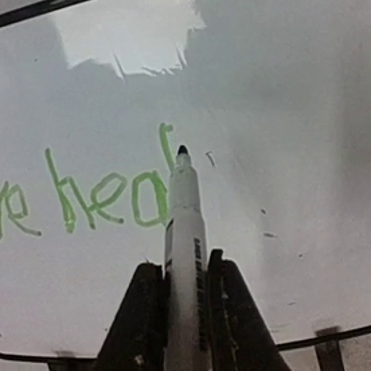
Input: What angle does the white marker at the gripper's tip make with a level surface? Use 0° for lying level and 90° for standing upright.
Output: 32 deg
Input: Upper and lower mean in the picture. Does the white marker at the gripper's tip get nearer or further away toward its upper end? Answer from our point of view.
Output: Further away
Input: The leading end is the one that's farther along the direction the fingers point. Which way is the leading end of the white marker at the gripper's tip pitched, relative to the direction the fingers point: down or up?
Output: Down
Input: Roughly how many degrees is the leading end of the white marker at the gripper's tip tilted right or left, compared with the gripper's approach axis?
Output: 0 deg
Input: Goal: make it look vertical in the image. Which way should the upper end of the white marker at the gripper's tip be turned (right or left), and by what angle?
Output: Turn it 1 deg right
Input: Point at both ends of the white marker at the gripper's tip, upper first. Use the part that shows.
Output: x=185, y=147 and x=189, y=370
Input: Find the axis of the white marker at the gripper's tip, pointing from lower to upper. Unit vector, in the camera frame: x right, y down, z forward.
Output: [-0.01, -0.45, 0.89]
